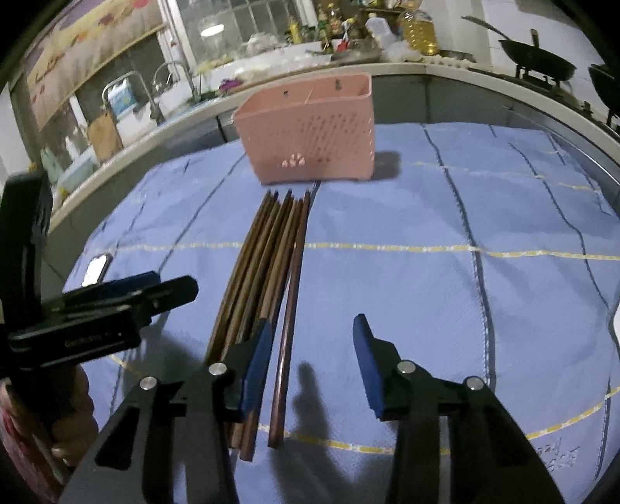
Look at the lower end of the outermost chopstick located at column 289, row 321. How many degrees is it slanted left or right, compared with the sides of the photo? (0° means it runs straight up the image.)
7 degrees left
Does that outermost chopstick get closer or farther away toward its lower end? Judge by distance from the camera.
closer
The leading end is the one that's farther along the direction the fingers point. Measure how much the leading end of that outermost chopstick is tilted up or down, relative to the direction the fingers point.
39 degrees up
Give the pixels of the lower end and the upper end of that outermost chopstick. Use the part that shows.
column 274, row 448 and column 307, row 191
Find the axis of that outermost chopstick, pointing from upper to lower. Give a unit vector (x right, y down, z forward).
(-0.08, 0.77, -0.63)
